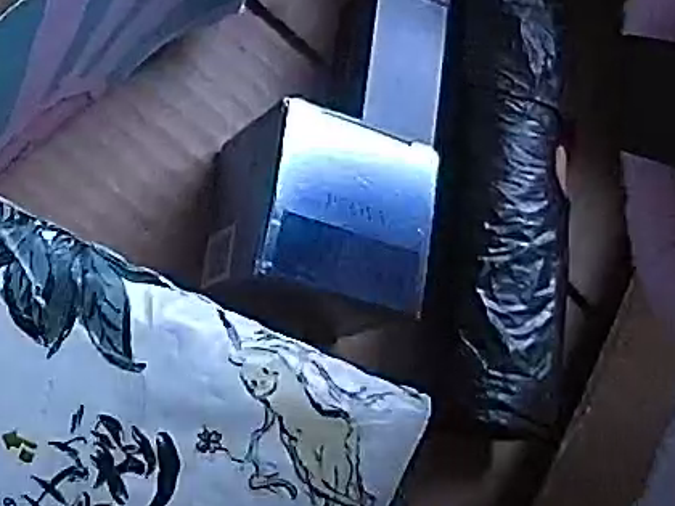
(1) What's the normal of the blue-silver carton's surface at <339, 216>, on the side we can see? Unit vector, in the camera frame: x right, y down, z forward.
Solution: x=0.47, y=-0.12, z=-0.88
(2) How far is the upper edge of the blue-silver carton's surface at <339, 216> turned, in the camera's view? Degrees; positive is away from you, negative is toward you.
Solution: 10
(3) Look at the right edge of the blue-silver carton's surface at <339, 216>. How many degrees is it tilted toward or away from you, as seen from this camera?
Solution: 28 degrees away from me
